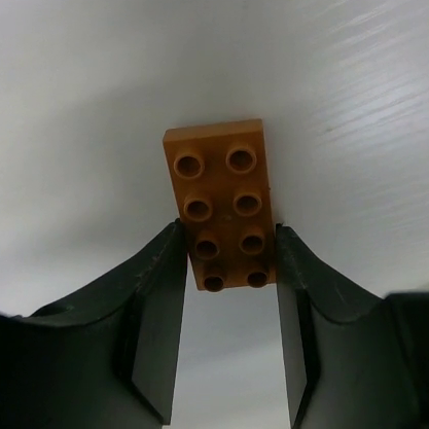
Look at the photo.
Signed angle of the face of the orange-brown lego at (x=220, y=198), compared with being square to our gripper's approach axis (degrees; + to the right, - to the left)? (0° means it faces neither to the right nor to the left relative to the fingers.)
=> 0
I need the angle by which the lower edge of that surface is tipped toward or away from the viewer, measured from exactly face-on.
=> away from the viewer by 29 degrees
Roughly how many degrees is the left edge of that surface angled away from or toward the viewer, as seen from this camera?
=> away from the viewer by 4 degrees
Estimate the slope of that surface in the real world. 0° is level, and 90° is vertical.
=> 2 degrees
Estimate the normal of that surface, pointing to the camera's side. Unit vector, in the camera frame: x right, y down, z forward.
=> (-0.07, 0.52, -0.85)
